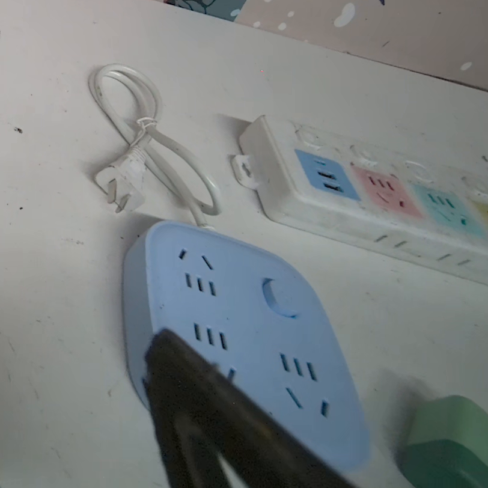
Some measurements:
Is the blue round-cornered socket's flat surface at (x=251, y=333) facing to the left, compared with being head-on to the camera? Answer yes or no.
No

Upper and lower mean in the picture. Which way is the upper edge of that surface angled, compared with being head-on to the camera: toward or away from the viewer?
Away

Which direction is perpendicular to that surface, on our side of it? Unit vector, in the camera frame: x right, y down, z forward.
x=0.59, y=-0.52, z=-0.62

